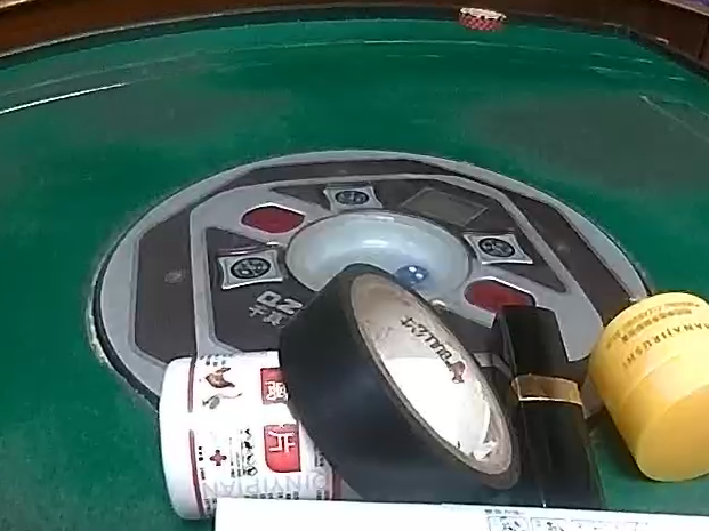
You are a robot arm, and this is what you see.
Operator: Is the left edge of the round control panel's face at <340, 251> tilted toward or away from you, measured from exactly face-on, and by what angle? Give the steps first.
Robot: Normal (right, down, forward): (0.04, -0.85, -0.53)
Result: 3 degrees toward.
